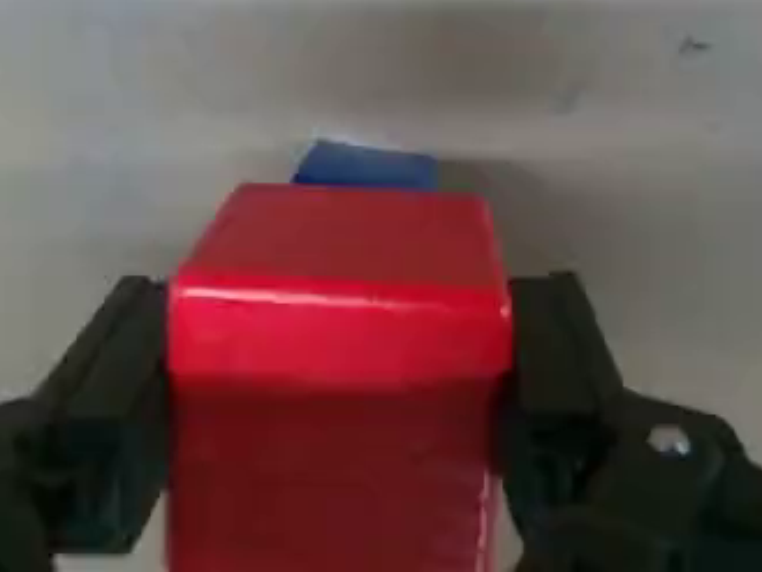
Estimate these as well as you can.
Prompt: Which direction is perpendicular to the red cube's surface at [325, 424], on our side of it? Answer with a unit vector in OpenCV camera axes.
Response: [-0.03, 0.38, -0.93]

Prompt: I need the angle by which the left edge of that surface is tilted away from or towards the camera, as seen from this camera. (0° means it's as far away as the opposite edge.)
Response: Away from the camera by 6°.

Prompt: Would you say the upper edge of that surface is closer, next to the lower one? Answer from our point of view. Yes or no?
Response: Yes.

